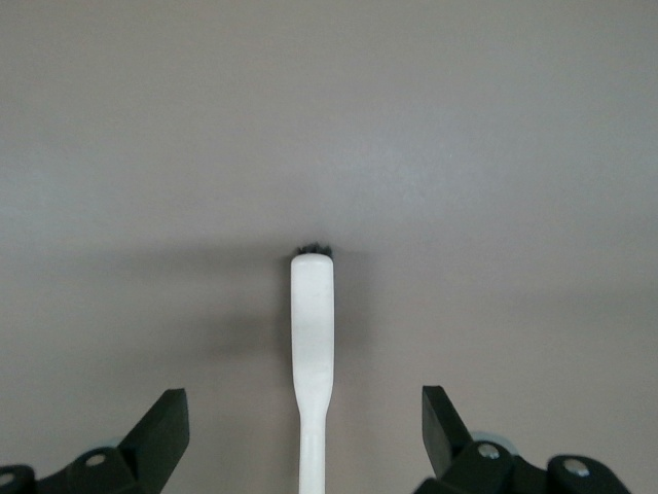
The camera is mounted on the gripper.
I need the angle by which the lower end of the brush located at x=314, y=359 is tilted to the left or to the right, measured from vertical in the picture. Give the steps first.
Ends: lower x=314, y=493; upper x=313, y=244
Result: 0 deg.
